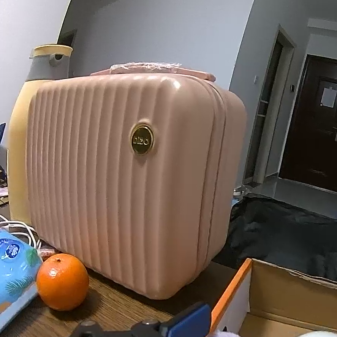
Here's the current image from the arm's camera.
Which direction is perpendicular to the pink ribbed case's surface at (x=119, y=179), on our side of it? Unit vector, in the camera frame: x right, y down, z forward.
x=-0.58, y=0.13, z=-0.81
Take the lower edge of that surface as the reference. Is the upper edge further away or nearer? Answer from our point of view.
nearer
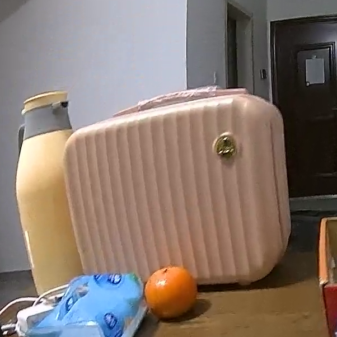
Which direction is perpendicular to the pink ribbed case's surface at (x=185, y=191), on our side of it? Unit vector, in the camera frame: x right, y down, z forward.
x=-0.42, y=0.13, z=-0.90
